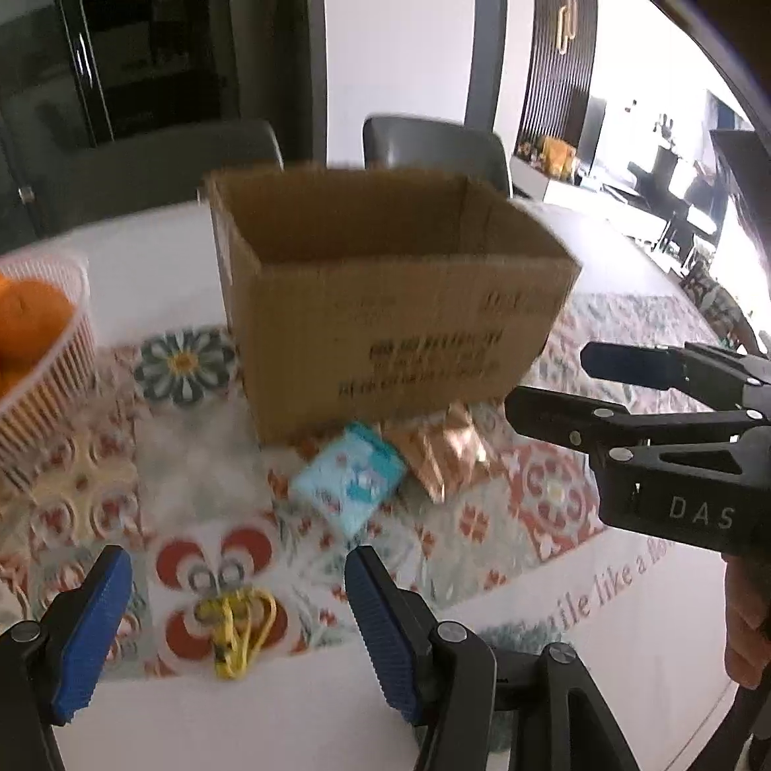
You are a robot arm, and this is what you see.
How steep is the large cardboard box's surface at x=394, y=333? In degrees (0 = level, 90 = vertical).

90°.

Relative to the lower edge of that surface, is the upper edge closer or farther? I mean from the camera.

Closer.

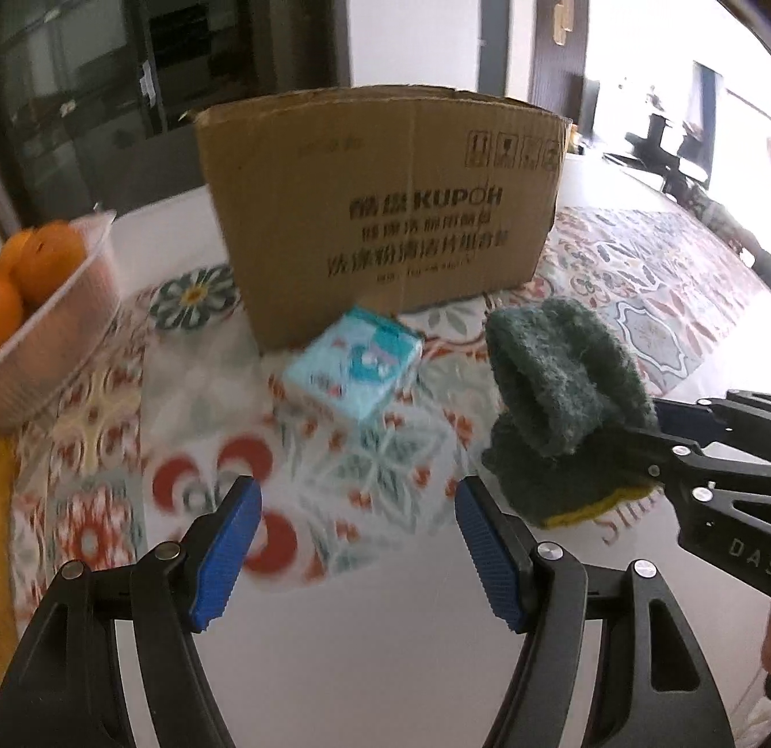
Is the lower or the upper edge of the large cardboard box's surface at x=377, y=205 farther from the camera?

Lower.

